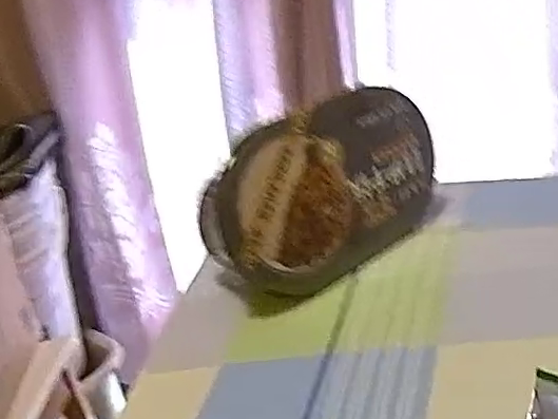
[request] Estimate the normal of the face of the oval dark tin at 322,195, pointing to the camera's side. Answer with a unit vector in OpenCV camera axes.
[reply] [0.57, -0.10, -0.82]
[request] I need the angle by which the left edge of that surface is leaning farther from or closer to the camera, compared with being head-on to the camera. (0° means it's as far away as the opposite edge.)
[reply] 38° closer
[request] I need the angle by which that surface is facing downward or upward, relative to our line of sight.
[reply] 7° up
